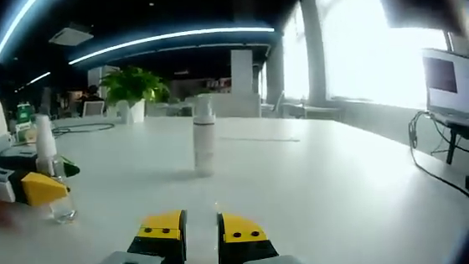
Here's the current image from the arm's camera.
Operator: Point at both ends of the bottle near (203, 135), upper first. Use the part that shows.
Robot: (203, 95) and (204, 176)
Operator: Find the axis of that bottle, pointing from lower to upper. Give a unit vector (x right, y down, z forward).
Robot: x=0.02, y=-0.99, z=-0.14
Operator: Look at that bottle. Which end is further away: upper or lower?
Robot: Lower.
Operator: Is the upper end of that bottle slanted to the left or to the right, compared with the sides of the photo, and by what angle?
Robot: 0 degrees.
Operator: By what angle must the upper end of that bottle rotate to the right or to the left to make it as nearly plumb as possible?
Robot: 0 degrees.
